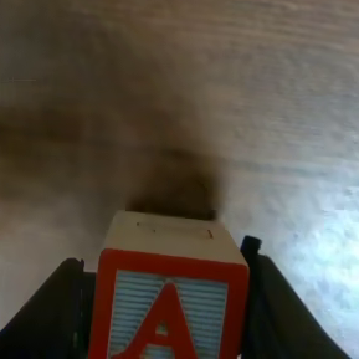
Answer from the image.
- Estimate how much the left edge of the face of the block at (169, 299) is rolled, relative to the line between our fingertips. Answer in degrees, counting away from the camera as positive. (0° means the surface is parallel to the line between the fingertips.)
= 0
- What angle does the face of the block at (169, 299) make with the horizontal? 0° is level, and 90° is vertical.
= 21°
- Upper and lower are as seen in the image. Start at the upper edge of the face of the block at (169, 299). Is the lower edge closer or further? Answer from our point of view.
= further
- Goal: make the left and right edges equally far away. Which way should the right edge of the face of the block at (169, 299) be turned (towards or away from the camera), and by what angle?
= turn it towards the camera by 4°
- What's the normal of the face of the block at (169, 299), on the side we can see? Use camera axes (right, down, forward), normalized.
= (0.09, 0.11, -0.99)
